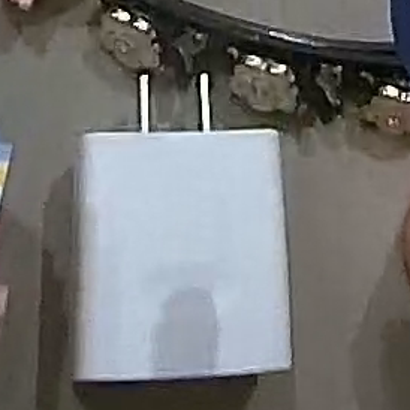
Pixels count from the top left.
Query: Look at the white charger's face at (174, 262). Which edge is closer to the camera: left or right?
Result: left
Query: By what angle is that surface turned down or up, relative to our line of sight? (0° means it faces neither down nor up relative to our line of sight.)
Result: up by 8 deg
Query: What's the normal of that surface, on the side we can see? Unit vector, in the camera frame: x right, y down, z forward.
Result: [0.19, -0.20, -0.96]
